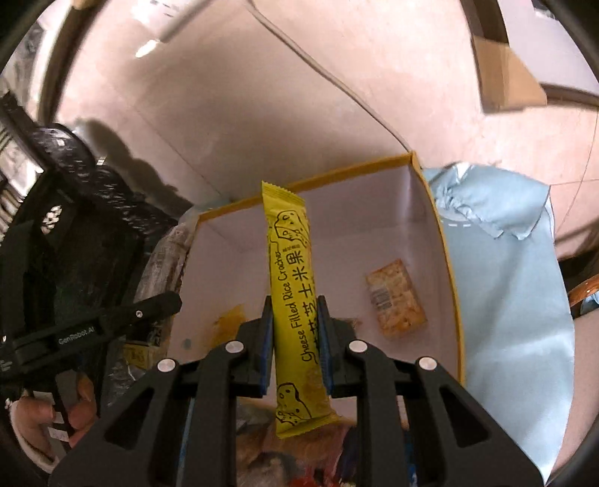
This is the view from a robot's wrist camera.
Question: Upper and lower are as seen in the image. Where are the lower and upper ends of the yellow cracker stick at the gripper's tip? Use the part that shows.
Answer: (x=308, y=437) and (x=283, y=179)

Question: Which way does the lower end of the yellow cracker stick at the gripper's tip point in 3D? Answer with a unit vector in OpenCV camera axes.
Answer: (0.10, 0.89, -0.45)

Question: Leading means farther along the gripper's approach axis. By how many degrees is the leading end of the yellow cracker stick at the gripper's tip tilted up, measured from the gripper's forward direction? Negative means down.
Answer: 49

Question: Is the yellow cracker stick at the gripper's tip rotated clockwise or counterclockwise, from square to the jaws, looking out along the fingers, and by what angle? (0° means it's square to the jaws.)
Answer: 7° counterclockwise

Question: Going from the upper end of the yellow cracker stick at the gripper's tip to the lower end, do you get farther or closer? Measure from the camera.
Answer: closer

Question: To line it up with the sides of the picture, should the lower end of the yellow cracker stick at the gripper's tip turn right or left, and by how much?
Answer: turn it 5° left

